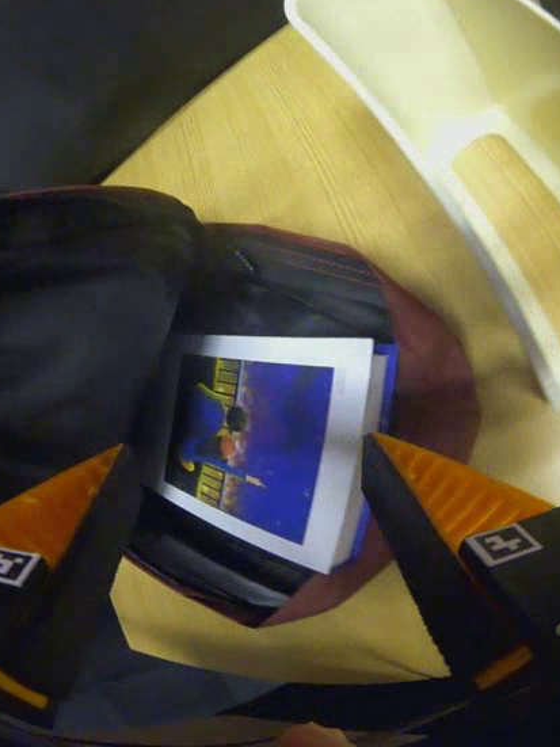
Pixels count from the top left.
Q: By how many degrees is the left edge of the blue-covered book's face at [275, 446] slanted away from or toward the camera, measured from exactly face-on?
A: 39 degrees away from the camera
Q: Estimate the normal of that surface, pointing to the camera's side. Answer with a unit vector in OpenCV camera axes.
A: (-0.63, -0.06, -0.78)
